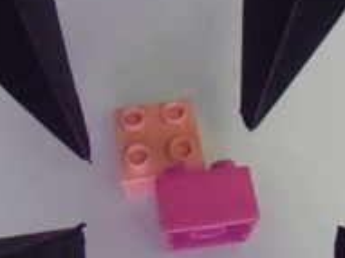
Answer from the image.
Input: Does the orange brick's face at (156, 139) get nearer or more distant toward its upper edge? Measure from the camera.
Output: More distant
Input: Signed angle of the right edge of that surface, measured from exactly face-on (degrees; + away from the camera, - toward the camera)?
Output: -5
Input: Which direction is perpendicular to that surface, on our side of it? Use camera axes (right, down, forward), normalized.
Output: [-0.04, -0.50, -0.86]
